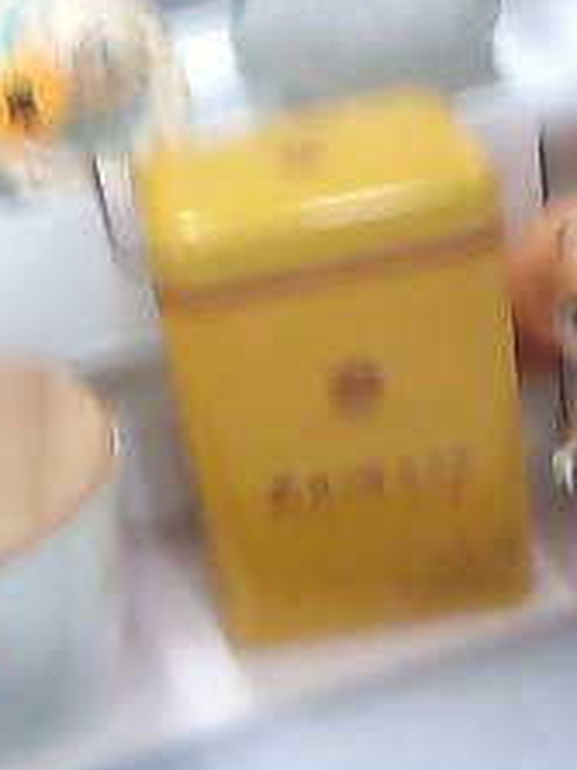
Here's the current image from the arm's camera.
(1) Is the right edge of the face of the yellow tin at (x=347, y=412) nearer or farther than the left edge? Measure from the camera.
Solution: farther
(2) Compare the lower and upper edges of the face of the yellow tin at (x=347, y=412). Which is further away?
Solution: the lower edge
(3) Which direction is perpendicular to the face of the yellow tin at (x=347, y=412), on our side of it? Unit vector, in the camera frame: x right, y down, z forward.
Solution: (0.17, 0.49, -0.85)
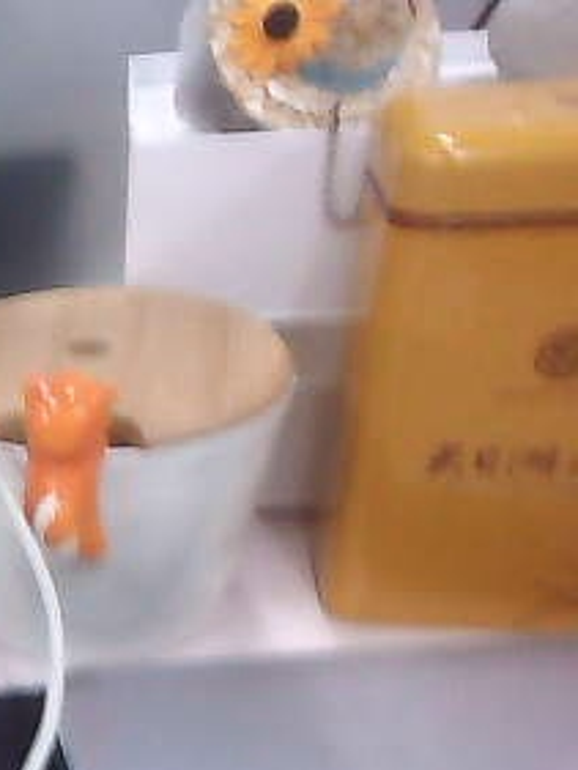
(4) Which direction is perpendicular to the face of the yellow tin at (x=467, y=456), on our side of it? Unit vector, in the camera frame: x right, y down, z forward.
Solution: (0.06, 0.37, -0.93)
